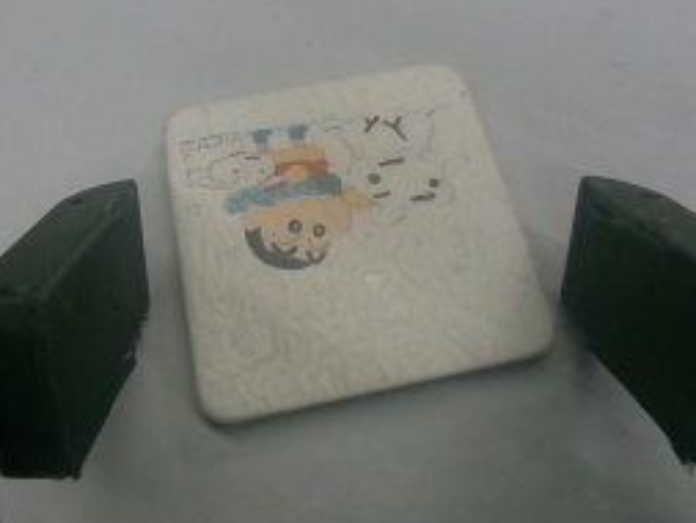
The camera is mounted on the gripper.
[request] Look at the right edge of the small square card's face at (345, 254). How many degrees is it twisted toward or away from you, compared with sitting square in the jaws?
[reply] 1° toward me.
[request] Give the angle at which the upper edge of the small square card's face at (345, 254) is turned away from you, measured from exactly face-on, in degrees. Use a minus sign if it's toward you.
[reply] 20
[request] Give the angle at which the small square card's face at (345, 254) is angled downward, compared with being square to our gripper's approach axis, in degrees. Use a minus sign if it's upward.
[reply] -41
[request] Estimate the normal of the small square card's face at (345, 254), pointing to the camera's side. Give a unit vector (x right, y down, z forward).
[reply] (0.05, -0.33, -0.94)
